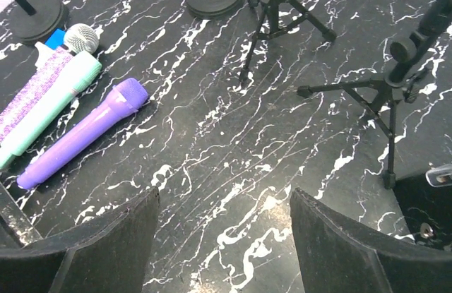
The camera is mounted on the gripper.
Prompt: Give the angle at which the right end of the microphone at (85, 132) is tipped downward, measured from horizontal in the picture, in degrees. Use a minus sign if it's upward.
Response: -40

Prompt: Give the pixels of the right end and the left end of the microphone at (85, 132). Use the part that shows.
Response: (142, 85) and (21, 187)

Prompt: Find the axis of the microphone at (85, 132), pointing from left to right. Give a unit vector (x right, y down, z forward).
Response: x=0.77, y=-0.63, z=0.01

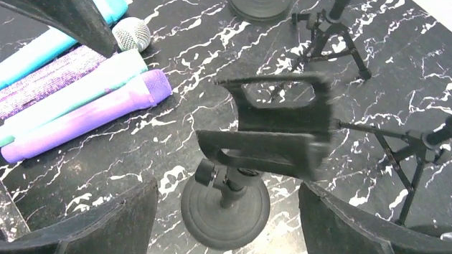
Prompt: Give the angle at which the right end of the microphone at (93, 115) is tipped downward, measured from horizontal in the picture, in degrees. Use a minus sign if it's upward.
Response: -26

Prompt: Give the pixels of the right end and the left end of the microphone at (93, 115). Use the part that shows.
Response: (167, 79) and (5, 159)

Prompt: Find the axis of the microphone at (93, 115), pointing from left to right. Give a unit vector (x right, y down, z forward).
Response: x=0.89, y=-0.45, z=0.11

